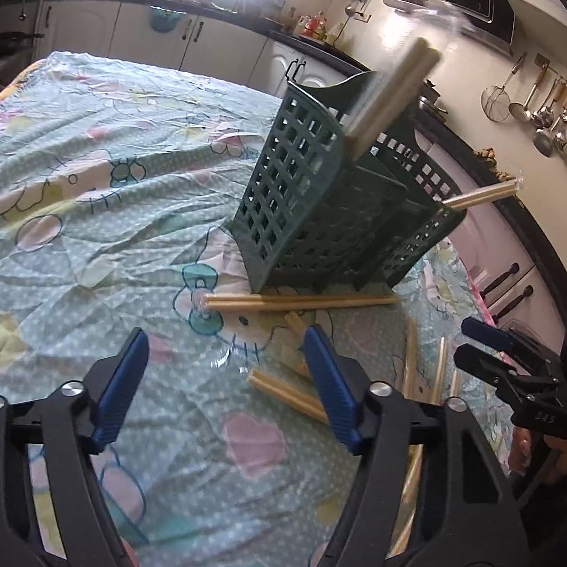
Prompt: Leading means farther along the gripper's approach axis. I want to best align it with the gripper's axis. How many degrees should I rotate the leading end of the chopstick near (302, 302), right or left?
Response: turn it 71° left

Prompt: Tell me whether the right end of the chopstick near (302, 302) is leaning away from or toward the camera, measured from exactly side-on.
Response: away

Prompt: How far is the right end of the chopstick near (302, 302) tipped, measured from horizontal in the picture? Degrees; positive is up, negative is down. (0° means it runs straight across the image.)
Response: 1

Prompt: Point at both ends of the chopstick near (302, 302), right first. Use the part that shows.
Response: (398, 299) and (204, 302)

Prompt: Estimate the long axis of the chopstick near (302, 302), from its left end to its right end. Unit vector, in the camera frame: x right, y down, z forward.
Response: (0.83, 0.03, 0.55)

